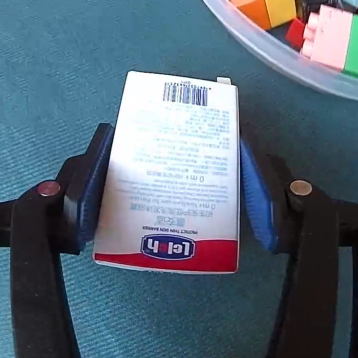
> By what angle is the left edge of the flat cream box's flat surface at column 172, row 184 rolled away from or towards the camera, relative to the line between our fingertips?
Towards by 4°.
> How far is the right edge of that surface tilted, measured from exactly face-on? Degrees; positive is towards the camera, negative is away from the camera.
-5
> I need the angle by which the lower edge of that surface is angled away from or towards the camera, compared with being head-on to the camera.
Towards by 9°.
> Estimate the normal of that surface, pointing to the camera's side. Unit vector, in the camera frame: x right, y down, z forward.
x=0.11, y=-0.18, z=-0.98
